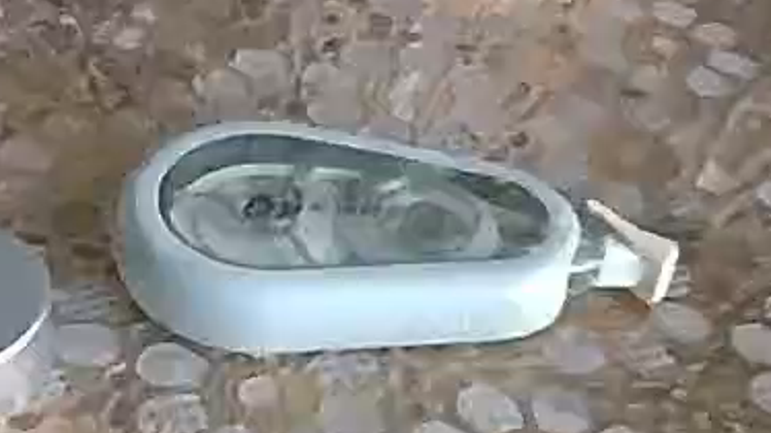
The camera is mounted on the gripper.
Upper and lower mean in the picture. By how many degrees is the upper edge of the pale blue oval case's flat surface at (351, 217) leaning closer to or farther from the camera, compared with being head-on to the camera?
farther by 47°

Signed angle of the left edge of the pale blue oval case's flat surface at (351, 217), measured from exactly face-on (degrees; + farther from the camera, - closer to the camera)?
-6

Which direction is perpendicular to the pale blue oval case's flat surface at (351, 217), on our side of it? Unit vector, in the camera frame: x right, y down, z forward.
[0.09, -0.73, -0.67]

